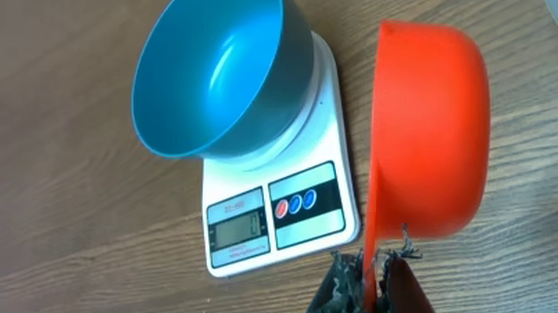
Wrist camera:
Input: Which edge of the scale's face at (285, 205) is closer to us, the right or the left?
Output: The right edge.
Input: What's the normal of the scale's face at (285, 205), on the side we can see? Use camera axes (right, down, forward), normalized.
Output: (-0.65, -0.16, -0.75)
